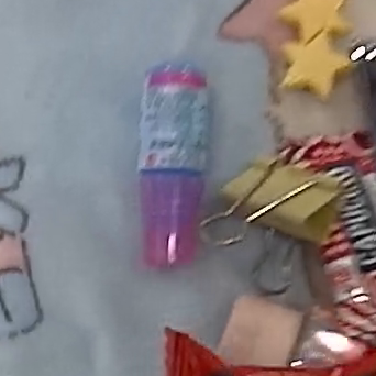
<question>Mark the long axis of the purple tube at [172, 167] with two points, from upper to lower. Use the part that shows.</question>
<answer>[180, 65] and [165, 269]</answer>
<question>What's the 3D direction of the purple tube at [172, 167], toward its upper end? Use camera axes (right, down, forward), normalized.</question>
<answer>x=0.07, y=-1.00, z=0.05</answer>
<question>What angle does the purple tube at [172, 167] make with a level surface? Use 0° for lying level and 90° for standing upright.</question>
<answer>6°.</answer>
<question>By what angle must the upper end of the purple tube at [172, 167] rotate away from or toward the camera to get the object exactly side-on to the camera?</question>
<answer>Turn it 5° toward the camera.</answer>
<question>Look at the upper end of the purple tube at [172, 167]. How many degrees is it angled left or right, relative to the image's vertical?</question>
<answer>4° right.</answer>
